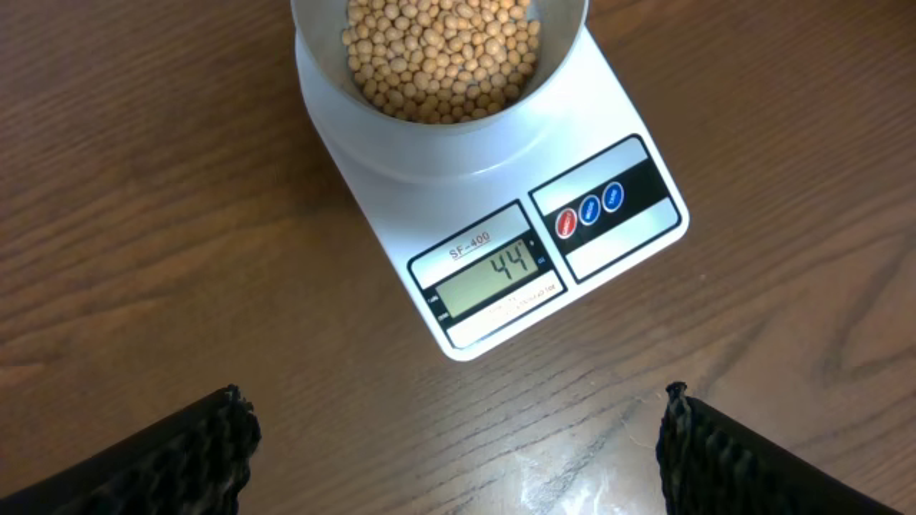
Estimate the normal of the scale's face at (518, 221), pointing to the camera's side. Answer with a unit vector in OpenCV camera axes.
[0.06, 0.02, -1.00]
